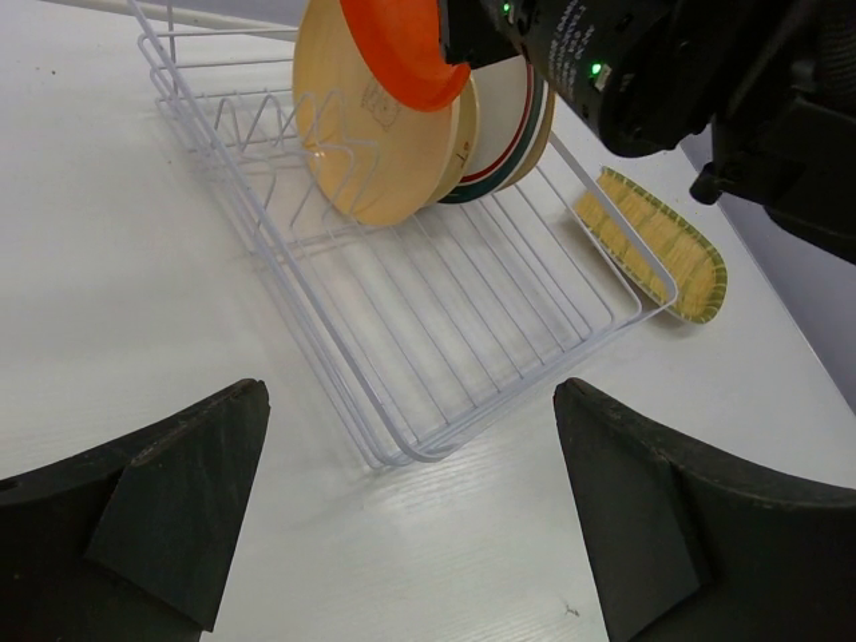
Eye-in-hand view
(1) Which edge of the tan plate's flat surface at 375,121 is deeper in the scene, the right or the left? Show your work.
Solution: Normal (right, down, forward): [-0.69, 0.26, -0.68]
Result: The left edge.
